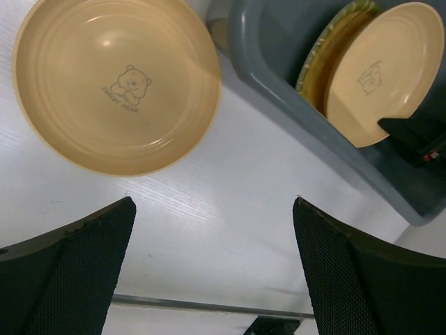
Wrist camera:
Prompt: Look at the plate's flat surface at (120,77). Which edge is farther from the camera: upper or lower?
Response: Lower

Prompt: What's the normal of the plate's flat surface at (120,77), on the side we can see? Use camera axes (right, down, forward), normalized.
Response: x=0.39, y=0.45, z=-0.80

